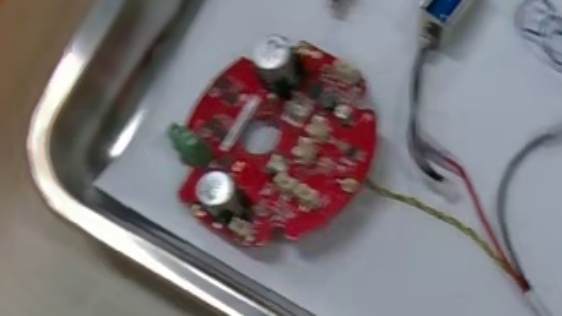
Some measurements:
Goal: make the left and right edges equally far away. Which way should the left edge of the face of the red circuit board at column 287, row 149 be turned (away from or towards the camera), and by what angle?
Turn it towards the camera by 18 deg
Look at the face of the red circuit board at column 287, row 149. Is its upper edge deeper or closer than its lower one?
Deeper
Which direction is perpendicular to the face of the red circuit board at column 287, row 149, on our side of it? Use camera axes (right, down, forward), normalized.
[-0.28, -0.47, -0.84]
